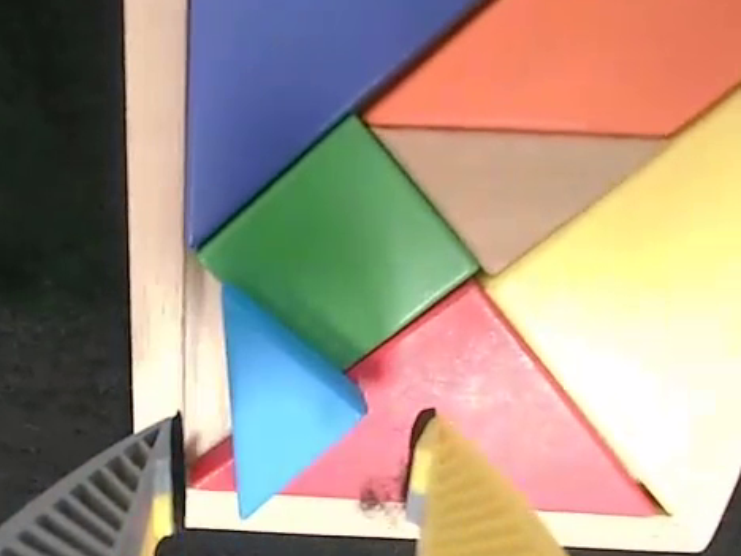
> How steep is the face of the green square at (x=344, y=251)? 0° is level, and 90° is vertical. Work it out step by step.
Normal (right, down, forward): x=0.17, y=0.34, z=-0.93
Up: x=0.12, y=0.37, z=-0.92
Result: 3 degrees.
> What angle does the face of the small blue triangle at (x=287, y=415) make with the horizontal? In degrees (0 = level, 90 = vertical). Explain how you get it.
Normal (right, down, forward): x=0.14, y=0.27, z=-0.95
Up: x=0.12, y=0.37, z=-0.92
Result: 6 degrees.
